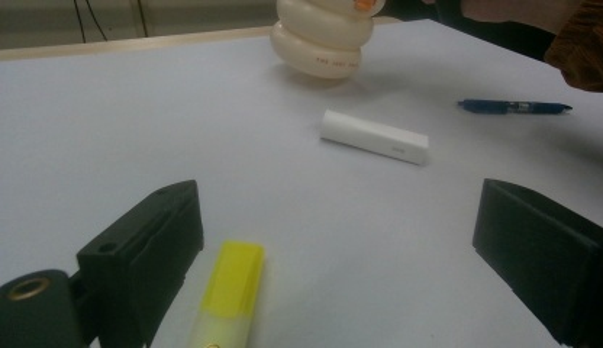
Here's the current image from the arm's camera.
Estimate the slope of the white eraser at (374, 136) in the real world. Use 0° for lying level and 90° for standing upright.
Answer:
2°.
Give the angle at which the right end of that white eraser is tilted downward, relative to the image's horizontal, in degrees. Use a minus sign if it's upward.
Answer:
15
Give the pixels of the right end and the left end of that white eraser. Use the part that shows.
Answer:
(428, 151) and (322, 122)
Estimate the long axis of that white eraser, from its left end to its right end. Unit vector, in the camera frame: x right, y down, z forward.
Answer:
(0.95, 0.28, -0.13)
